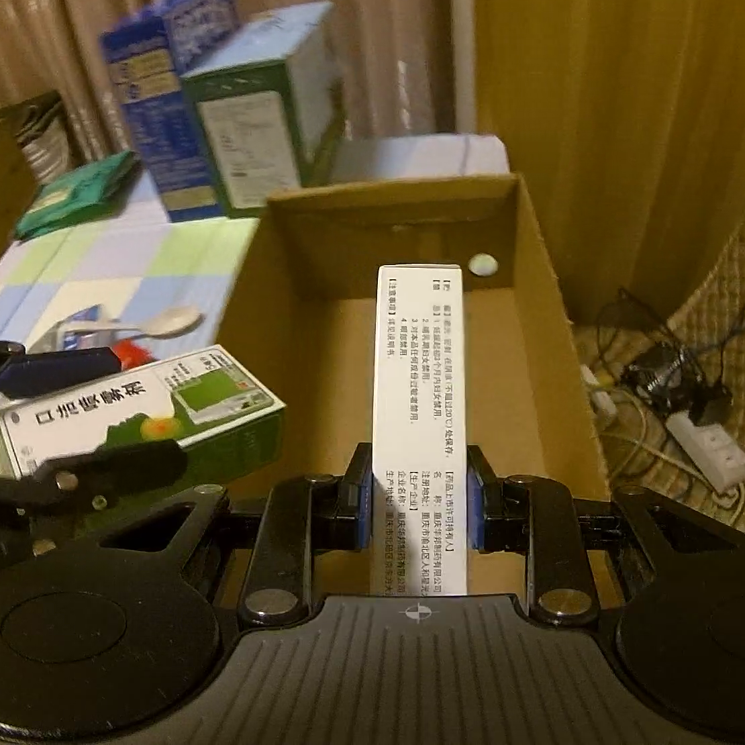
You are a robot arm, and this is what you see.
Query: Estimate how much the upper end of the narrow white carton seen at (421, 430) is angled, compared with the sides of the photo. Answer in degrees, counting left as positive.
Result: 0
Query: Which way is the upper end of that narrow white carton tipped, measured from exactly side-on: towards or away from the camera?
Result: Away from the camera.
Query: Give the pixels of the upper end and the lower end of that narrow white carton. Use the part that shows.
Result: (420, 264) and (421, 595)
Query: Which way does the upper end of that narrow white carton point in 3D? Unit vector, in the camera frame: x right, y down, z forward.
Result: (0.03, -0.95, 0.30)
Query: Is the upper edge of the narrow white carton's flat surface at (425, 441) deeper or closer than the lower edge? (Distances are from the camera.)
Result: Deeper.
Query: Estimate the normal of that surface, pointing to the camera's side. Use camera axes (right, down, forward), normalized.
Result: (-0.04, -0.30, -0.95)
